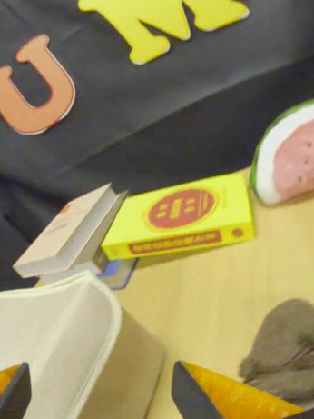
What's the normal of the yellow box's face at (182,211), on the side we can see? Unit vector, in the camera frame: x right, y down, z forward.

[-0.35, -0.80, -0.48]

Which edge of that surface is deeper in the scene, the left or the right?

the left edge

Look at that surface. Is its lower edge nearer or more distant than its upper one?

nearer

